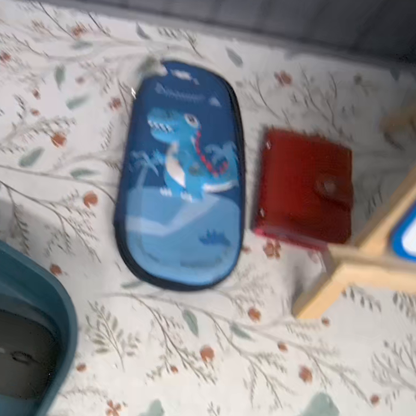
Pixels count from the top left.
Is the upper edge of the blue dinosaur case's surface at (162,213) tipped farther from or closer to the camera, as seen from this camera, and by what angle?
24 degrees farther
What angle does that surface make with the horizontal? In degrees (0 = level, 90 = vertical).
8 degrees
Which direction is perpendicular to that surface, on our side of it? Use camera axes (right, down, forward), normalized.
(0.17, -0.41, -0.89)
